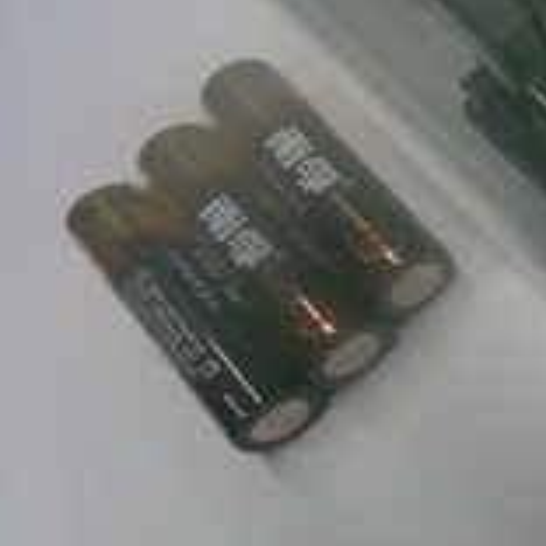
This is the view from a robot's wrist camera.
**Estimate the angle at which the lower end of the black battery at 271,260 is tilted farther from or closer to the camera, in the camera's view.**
Closer by 38°

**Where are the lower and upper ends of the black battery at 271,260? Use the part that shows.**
365,371 and 163,132

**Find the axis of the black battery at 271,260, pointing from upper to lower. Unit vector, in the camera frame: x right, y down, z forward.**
(0.47, 0.66, -0.59)

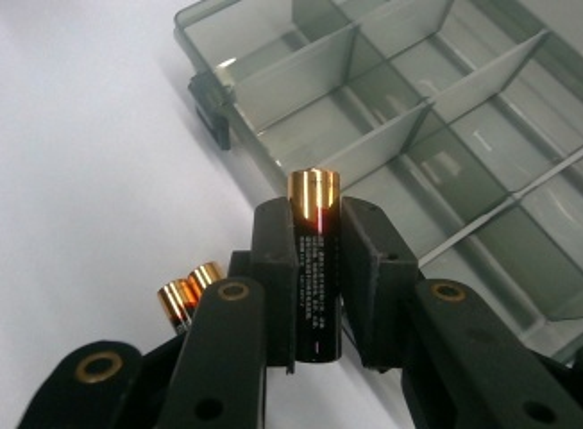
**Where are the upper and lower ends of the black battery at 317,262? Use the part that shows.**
316,168 and 319,361

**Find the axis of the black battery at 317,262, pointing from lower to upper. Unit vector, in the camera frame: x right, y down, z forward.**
(-0.01, -0.99, 0.14)

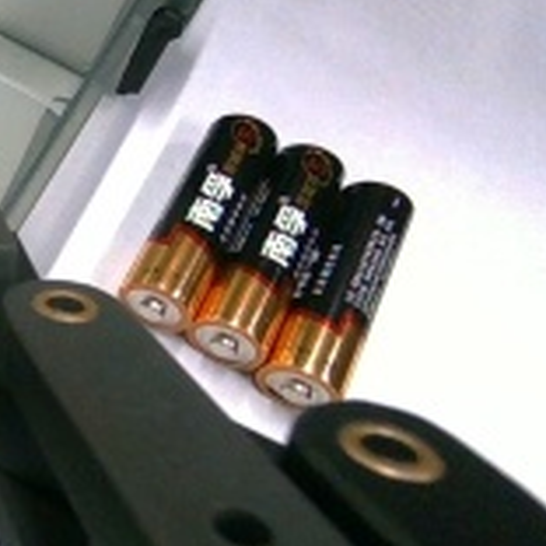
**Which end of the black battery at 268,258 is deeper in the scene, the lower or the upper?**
Upper

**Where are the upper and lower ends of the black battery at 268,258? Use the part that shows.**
321,149 and 217,360

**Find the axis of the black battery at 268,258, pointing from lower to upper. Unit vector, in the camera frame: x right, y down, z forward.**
(0.33, -0.77, 0.55)

